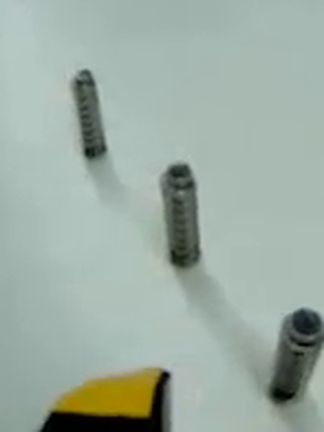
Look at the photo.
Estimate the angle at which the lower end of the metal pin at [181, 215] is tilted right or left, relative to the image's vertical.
6 degrees right.
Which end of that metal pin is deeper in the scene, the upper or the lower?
The lower end.
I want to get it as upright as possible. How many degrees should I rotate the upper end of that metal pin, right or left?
Turn it 2 degrees right.
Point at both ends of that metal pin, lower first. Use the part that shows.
[186, 265] and [176, 164]
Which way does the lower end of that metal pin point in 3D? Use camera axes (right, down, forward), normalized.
x=0.09, y=0.68, z=0.72
